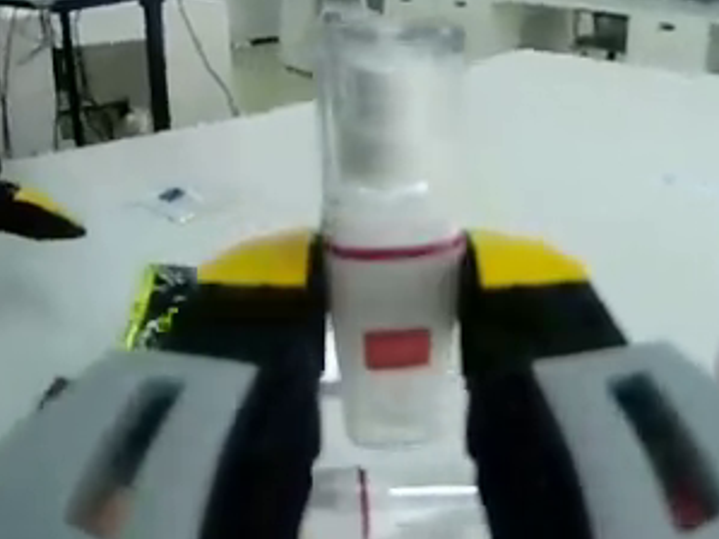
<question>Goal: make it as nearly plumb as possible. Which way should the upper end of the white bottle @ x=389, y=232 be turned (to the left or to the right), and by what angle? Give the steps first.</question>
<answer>Ends: upper x=380, y=14; lower x=398, y=445
Axis, lower to upper (right, down, forward): x=-0.06, y=-0.80, z=-0.59
Up: x=-0.01, y=-0.82, z=-0.58
Result: turn it right by 3°</answer>
